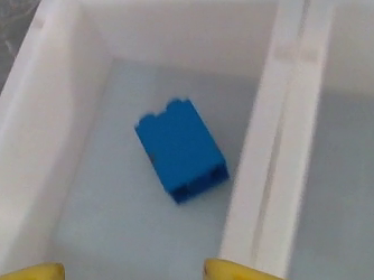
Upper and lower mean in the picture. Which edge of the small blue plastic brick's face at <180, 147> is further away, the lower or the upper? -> upper
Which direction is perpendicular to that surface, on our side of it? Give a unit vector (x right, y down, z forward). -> x=-0.19, y=-0.36, z=-0.91
